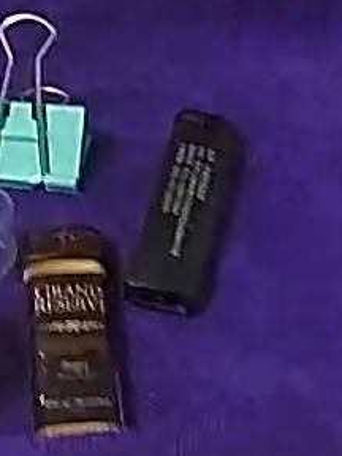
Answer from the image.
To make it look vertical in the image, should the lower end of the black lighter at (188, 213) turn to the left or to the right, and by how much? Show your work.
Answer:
Ends: lower (163, 313); upper (213, 113)
Result: turn it right by 14°
